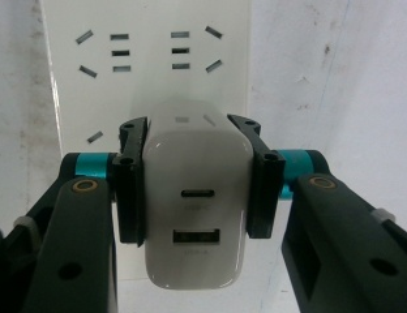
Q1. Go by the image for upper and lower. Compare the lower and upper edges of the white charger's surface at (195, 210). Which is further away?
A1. The lower edge.

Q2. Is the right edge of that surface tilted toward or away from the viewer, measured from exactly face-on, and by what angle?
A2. Away from the viewer by 7 degrees.

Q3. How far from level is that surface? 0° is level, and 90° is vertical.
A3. 4 degrees.

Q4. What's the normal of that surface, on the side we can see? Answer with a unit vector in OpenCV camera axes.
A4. [0.14, 0.31, -0.94]

